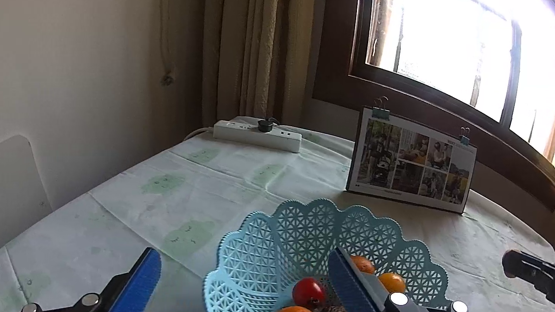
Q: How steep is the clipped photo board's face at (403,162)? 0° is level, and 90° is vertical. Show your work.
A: Normal (right, down, forward): [0.00, 0.10, -0.99]
Up: [0.16, -0.90, -0.41]
Result: 72°
